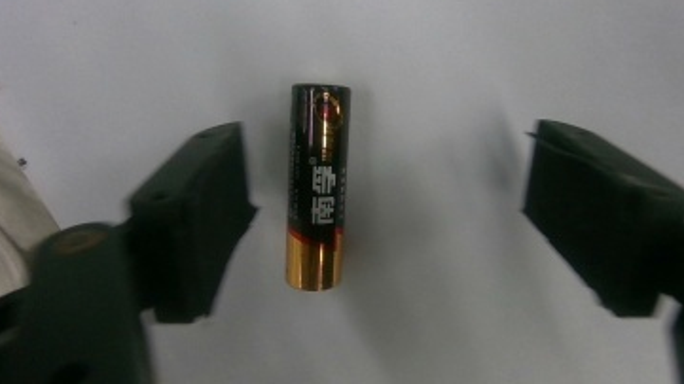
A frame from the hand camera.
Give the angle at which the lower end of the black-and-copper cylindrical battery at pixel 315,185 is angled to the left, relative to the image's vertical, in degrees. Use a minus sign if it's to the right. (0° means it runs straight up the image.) 3
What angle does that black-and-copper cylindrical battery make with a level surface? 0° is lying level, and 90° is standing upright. 0°
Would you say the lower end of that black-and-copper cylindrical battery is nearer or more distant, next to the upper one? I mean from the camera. more distant
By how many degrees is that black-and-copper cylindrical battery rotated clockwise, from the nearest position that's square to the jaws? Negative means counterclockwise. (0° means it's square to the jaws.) 4
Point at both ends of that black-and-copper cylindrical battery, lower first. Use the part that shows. 309,290 and 322,84
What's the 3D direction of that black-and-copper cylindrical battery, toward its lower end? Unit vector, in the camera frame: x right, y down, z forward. x=-0.07, y=0.96, z=0.26
